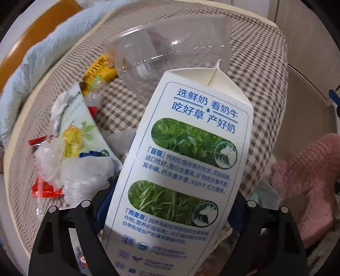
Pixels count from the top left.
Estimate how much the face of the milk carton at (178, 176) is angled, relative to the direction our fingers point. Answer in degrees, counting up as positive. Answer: 28
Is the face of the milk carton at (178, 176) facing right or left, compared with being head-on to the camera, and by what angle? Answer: right by 4 degrees
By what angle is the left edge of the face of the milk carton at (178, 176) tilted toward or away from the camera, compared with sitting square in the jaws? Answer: away by 1 degree
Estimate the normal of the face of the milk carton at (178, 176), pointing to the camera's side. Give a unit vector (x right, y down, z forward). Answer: [0.01, -0.26, -0.97]
